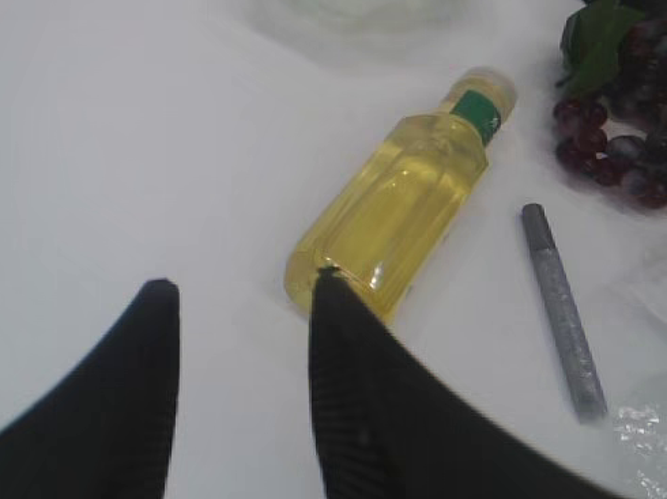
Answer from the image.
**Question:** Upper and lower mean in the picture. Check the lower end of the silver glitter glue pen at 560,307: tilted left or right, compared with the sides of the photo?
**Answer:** Right.

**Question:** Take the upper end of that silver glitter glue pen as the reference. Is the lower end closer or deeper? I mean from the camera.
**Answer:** Closer.

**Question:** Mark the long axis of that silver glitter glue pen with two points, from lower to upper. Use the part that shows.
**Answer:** 595,420 and 528,204

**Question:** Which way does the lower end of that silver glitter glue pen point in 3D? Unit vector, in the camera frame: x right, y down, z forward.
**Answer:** x=0.08, y=0.88, z=-0.47

